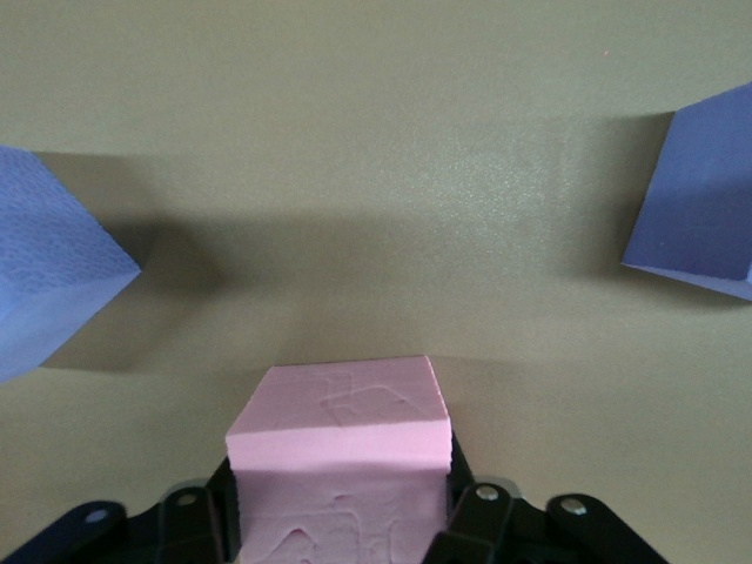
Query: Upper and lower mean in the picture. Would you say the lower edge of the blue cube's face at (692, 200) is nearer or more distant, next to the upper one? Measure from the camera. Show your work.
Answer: Normal (right, down, forward): [-0.96, -0.27, -0.04]
Result: Nearer.
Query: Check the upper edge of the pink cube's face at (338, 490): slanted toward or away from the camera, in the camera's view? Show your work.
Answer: Normal (right, down, forward): [0.00, 0.07, -1.00]
Result: Toward the camera.
